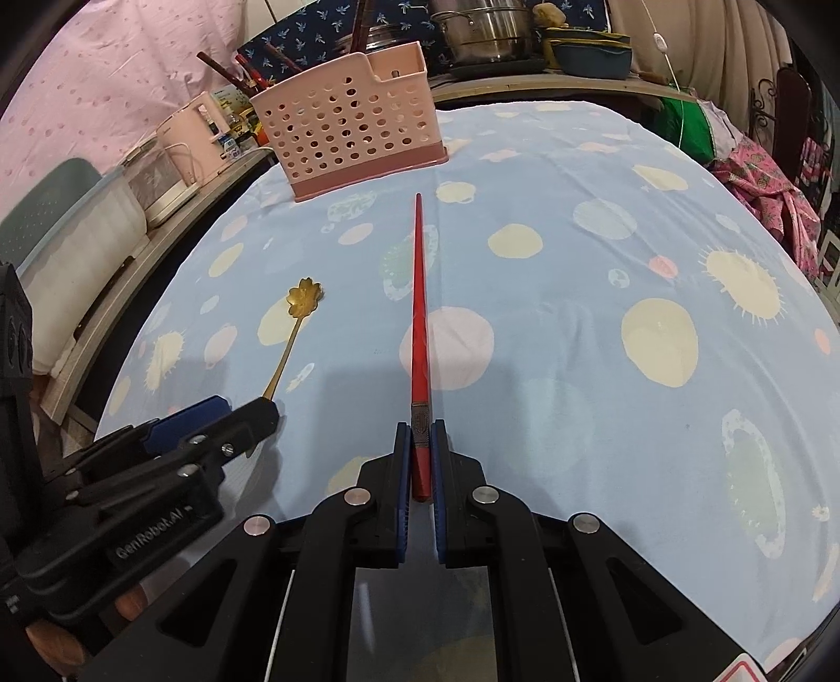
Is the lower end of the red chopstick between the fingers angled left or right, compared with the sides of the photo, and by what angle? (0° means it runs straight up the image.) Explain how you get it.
Ends: lower (422, 502); upper (418, 193)
Result: Right by 1 degree
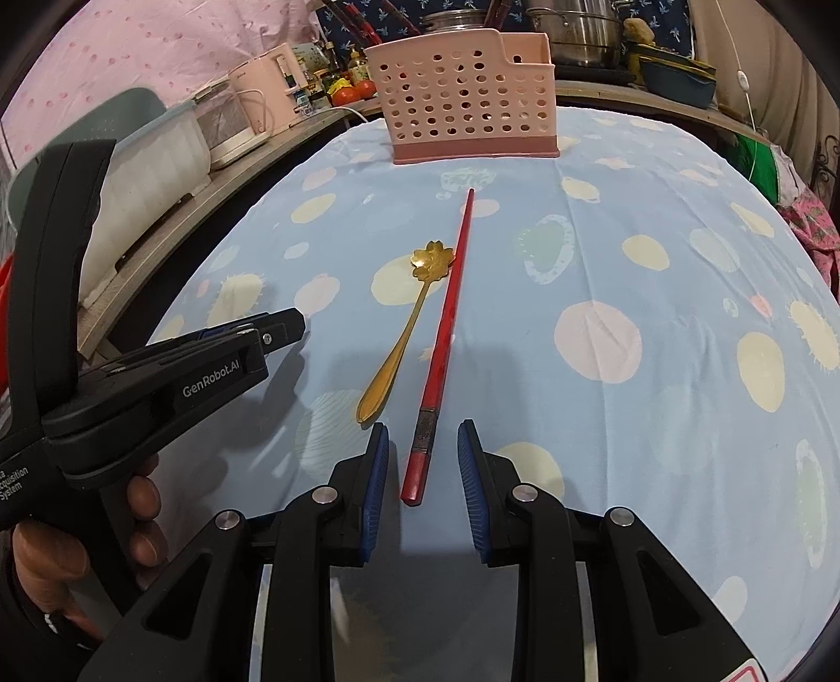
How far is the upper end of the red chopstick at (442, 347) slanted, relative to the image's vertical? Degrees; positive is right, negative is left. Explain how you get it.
Ends: upper (472, 188); lower (409, 505)
Result: 11
